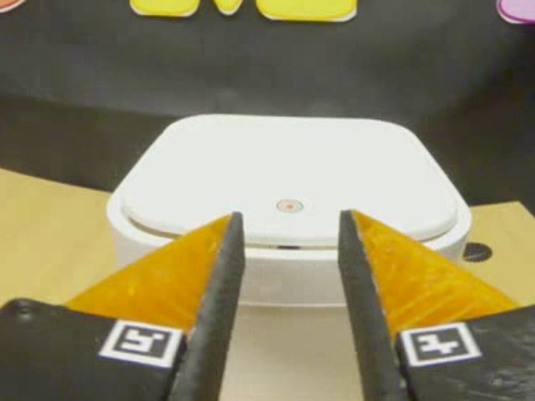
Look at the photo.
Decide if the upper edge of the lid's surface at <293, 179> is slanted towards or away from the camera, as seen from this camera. away from the camera
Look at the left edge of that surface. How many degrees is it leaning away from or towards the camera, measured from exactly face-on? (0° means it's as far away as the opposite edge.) 4° towards the camera
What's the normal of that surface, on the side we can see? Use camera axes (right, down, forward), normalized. [0.01, -0.83, -0.56]
